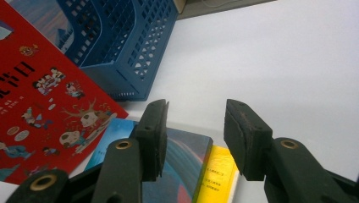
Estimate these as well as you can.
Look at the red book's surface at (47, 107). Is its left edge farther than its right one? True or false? False
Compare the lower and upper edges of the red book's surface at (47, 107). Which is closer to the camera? The upper edge
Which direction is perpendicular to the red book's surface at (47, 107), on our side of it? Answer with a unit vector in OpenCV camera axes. [0.68, 0.35, -0.65]
